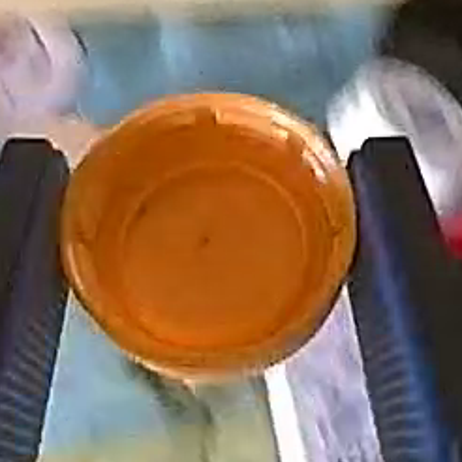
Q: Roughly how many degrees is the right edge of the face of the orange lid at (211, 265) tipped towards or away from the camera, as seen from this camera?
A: away by 1 degree
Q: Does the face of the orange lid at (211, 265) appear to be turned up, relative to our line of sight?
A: yep
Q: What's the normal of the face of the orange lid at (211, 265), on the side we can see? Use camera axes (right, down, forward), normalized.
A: (0.03, -0.26, -0.96)
